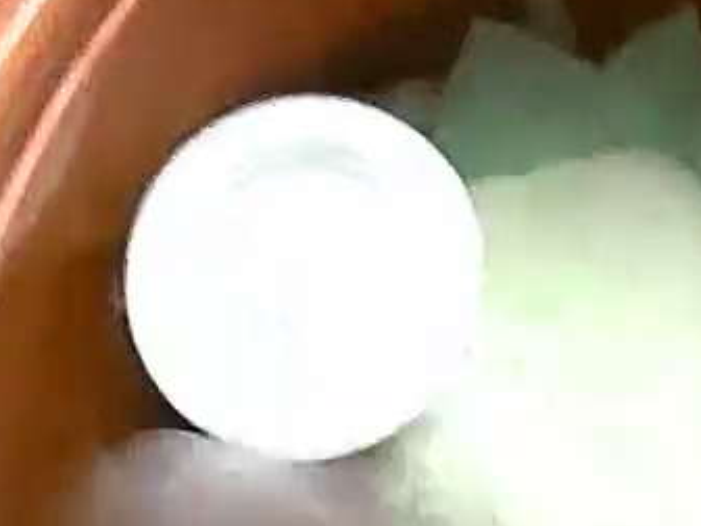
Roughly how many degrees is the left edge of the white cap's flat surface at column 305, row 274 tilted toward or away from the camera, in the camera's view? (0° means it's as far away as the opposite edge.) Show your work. Normal (right, down, forward): [0.07, 0.09, -0.99]
Result: toward by 2 degrees
